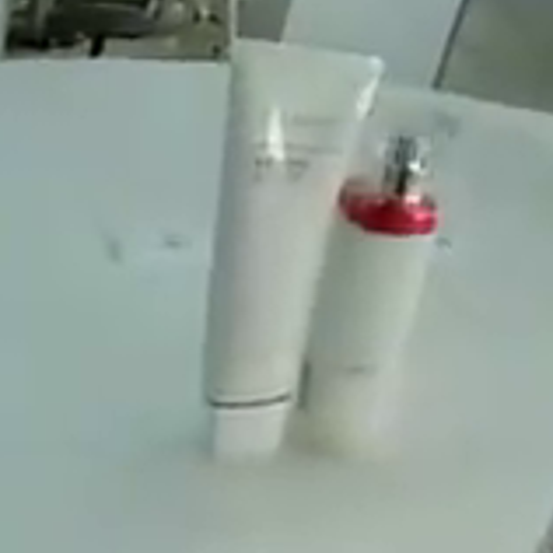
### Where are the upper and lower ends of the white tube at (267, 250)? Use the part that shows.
(308, 46) and (242, 459)

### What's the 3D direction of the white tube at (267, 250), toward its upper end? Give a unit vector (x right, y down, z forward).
x=0.13, y=-0.89, z=-0.43

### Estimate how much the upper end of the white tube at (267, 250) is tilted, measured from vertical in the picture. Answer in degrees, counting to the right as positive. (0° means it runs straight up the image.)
9

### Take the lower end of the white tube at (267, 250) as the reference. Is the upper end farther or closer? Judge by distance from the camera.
closer

